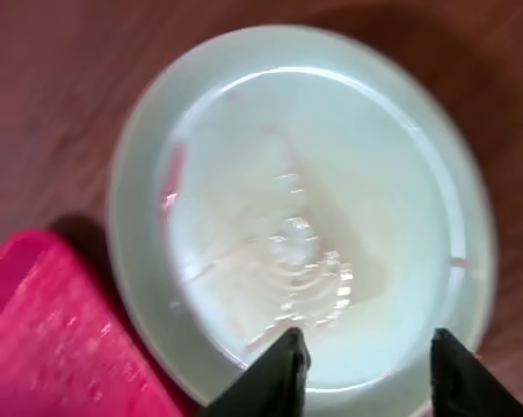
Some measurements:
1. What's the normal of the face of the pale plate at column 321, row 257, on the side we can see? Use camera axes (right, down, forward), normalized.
(-0.56, 0.11, -0.82)
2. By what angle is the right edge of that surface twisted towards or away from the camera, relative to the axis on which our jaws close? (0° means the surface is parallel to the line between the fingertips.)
18 degrees towards the camera
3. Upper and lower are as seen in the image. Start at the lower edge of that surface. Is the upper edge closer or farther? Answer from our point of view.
closer
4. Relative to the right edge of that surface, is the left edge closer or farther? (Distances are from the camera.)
farther
